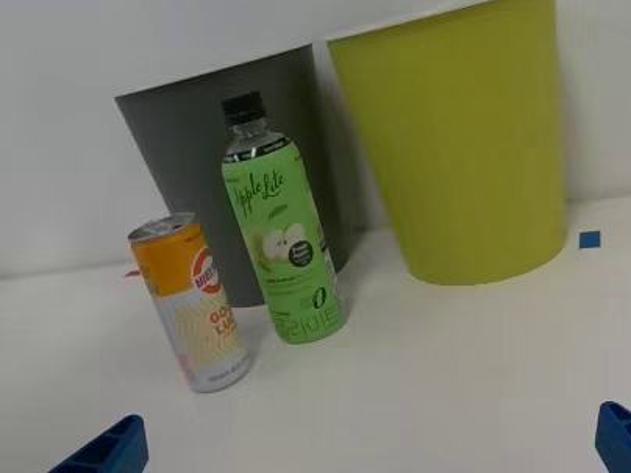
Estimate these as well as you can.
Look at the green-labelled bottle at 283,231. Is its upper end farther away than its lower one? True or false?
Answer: false
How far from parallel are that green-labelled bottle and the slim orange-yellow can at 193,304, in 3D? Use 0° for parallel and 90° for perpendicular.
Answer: 2°
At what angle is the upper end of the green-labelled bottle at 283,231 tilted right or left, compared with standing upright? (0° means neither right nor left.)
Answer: right by 1°
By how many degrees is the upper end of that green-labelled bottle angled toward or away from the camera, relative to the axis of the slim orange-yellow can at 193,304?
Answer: 0°
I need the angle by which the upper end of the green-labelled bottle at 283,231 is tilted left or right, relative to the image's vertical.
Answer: left by 16°
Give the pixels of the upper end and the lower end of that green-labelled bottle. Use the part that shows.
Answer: 250,119 and 315,341
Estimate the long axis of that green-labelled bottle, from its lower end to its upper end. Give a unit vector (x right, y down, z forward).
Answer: [-0.25, -0.92, -0.30]
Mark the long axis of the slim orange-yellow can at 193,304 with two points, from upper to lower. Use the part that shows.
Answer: 158,219 and 227,387
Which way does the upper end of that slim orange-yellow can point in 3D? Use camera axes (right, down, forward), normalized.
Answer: [-0.28, -0.91, -0.30]
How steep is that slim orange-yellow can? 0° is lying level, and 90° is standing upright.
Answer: 89°
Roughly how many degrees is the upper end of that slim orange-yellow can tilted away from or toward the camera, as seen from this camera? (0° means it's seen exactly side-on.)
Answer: toward the camera by 20°
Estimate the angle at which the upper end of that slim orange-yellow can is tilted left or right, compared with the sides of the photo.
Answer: left by 22°
